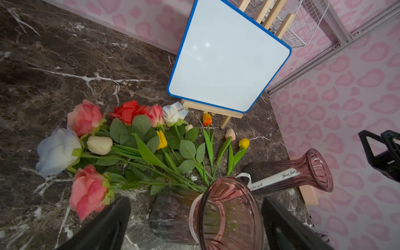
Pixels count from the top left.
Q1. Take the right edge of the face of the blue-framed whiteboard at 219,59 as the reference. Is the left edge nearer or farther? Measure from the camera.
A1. Nearer

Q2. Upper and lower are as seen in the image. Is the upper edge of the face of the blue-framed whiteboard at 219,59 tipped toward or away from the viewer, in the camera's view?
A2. Toward the viewer

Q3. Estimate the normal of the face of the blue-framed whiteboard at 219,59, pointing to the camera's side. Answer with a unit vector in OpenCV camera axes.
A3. x=0.23, y=0.69, z=-0.69

